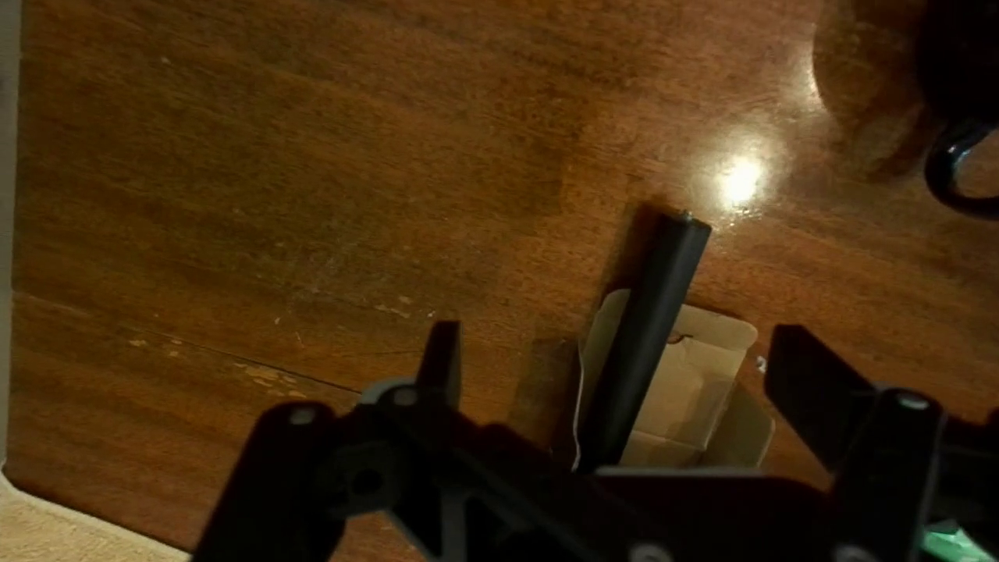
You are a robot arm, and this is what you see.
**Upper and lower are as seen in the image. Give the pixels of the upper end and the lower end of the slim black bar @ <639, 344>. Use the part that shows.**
<689, 214> and <588, 475>

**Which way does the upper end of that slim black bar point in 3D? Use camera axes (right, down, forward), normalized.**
x=0.26, y=-0.91, z=-0.31

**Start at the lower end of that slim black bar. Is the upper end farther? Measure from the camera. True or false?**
False.

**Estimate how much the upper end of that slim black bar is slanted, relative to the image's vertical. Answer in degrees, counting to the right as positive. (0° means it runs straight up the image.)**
21

